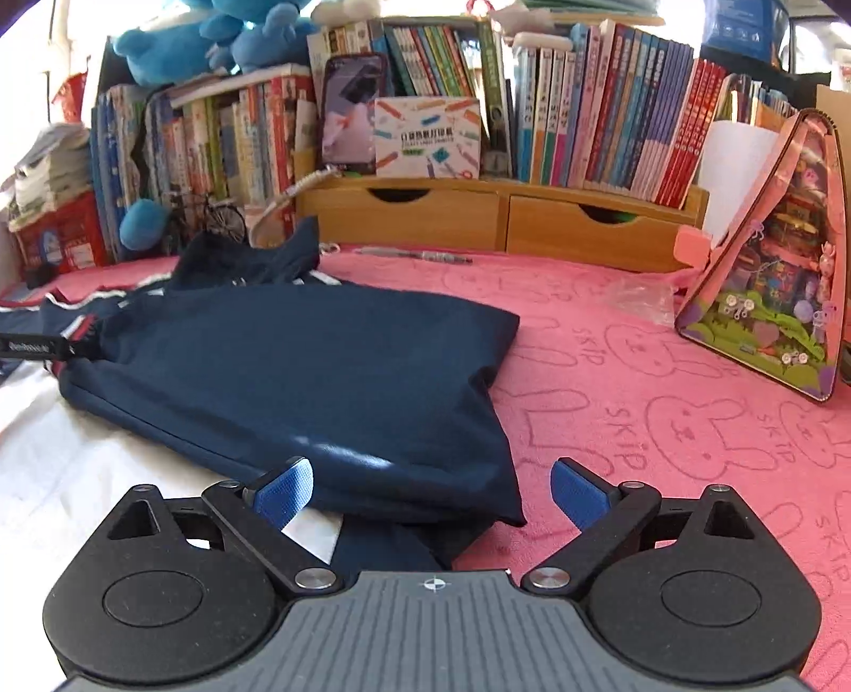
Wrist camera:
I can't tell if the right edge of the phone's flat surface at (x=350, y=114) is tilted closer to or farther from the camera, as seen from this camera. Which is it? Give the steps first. Normal (right, down, forward): x=-0.12, y=0.37, z=-0.92
Result: closer
